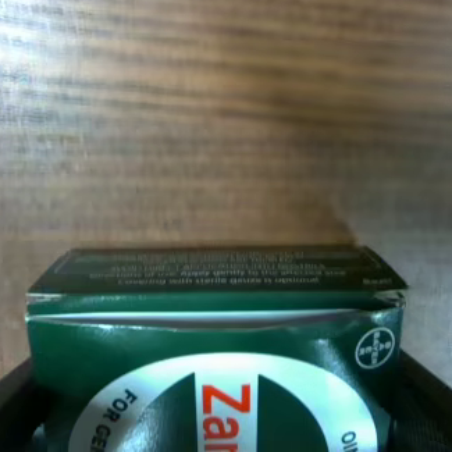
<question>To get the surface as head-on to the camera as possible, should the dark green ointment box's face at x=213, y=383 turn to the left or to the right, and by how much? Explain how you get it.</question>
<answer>Normal (right, down, forward): (0.00, 0.32, -0.95)
Result: turn it right by 2 degrees</answer>
